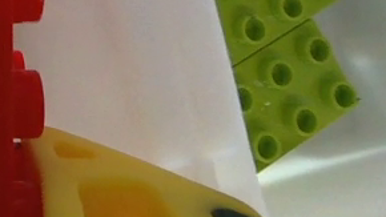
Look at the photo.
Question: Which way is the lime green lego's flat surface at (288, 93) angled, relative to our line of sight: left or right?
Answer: Right

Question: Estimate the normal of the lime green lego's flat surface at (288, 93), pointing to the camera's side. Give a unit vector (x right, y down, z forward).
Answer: (0.56, 0.12, -0.82)

